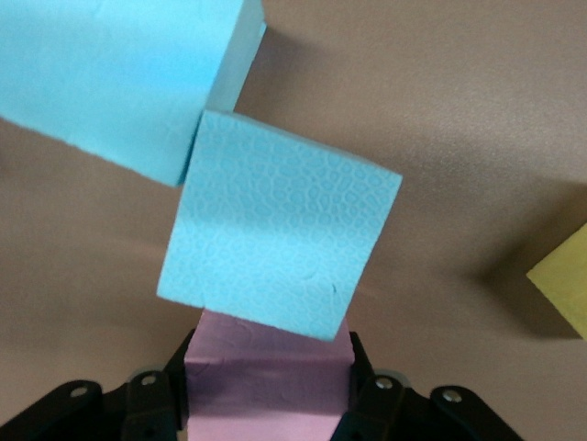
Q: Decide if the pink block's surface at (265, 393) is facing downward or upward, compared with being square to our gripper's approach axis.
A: down
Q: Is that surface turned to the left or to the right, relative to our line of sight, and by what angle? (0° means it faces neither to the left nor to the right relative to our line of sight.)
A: 0 deg
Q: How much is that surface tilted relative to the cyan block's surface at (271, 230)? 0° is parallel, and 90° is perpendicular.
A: 2 deg
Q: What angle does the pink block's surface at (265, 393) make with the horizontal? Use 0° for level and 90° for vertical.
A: 2 deg
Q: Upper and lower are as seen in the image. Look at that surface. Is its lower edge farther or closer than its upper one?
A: farther
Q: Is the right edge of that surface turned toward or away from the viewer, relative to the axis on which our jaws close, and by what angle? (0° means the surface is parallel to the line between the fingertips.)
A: 4 deg away
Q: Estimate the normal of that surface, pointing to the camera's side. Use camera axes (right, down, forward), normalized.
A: (0.06, 0.27, -0.96)
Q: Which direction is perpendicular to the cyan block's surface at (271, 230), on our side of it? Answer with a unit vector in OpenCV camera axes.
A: (0.03, 0.28, -0.96)
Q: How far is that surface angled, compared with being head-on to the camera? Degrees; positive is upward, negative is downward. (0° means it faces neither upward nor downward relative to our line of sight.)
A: -18
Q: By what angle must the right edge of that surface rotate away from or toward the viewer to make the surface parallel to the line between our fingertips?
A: turn it 2 deg toward the viewer
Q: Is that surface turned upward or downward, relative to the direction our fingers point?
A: down
